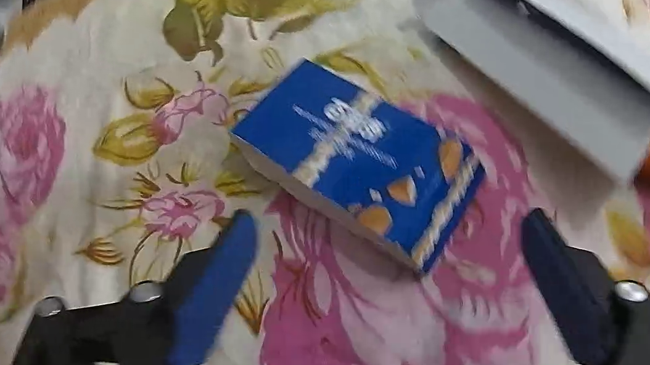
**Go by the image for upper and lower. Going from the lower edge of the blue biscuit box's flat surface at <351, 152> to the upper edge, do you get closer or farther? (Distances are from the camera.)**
farther

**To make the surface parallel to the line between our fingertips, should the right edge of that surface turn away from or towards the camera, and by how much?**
turn it 2 deg towards the camera

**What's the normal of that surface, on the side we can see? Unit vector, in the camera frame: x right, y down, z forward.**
x=-0.11, y=-0.42, z=-0.90

